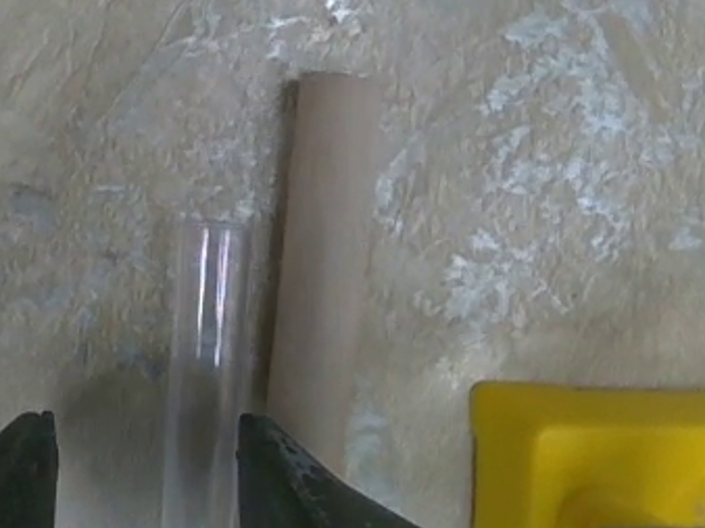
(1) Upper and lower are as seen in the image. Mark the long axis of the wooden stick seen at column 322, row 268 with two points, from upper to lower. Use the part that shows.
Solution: column 343, row 75 and column 299, row 466
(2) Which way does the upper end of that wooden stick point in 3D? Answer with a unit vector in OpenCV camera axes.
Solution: [0.12, -0.99, -0.12]
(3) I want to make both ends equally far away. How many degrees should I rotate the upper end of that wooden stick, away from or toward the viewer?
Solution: Turn it away from the viewer by 7°
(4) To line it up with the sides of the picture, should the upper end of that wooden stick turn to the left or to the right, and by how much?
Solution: Turn it to the left by 6°
